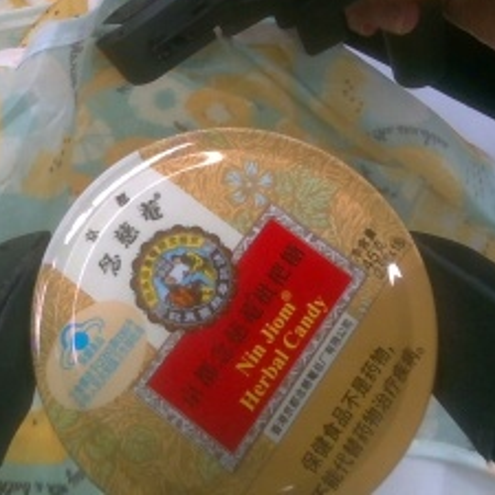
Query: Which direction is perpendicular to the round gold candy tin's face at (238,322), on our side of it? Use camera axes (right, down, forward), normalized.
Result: x=0.16, y=-0.05, z=-0.99
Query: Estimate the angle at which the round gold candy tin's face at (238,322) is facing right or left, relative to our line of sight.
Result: 8° right.
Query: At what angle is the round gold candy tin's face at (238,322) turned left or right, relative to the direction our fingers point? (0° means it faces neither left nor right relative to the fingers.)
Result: 1° right.
